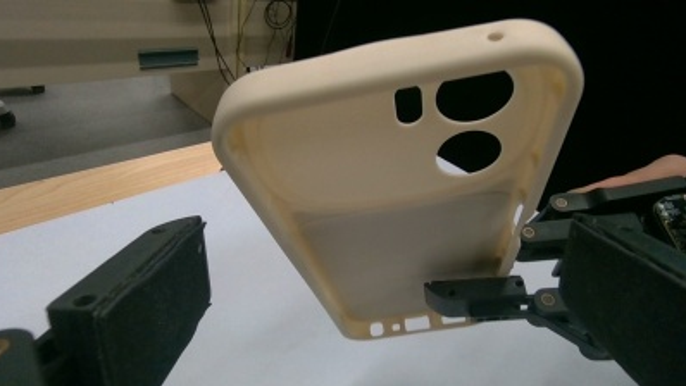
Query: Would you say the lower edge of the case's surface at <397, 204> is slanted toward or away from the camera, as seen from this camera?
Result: Away from the camera.
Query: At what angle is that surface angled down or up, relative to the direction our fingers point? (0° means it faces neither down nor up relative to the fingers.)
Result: 35 deg down.
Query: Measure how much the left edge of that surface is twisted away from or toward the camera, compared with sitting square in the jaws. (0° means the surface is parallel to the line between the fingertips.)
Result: 4 deg toward the camera.
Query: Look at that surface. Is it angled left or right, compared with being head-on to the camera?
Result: Right.
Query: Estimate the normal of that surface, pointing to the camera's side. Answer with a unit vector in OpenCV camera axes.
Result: (0.07, 0.77, -0.63)
